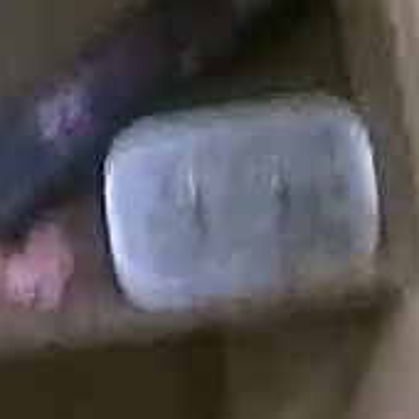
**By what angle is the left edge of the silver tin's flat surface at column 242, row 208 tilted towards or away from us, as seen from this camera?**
away by 5°

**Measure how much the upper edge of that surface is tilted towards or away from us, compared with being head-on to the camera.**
away by 11°

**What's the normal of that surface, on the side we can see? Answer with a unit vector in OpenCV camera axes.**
[-0.10, -0.19, -0.98]

